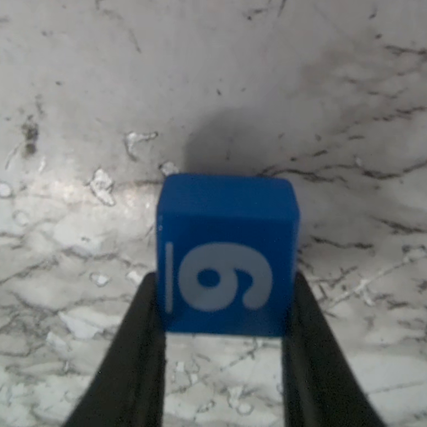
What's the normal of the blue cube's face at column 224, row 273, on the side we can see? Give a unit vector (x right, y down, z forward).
[-0.04, 0.52, -0.85]
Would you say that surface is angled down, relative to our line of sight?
Yes
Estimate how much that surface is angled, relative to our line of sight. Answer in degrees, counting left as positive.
1
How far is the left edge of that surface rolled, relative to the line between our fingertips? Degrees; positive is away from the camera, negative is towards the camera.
1
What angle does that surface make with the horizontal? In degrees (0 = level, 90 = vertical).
5°
